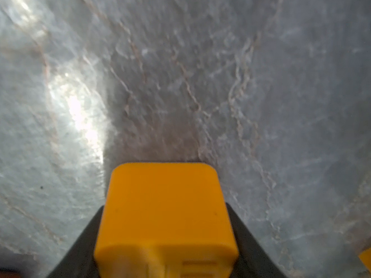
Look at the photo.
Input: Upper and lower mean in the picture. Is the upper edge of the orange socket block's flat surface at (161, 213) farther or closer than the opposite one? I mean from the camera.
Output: farther
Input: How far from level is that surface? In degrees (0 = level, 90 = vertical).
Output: 83°
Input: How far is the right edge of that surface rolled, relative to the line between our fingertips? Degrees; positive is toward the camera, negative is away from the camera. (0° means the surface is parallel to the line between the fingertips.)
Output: -3
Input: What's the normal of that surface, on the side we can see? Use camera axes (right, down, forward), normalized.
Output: [0.13, -0.68, -0.72]
